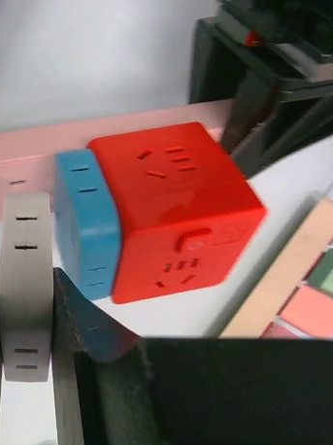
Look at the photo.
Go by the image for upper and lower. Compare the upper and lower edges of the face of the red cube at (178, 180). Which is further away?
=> the upper edge
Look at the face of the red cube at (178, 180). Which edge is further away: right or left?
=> the right edge
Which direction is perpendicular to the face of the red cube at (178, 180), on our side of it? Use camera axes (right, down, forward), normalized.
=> (0.24, -0.58, -0.78)
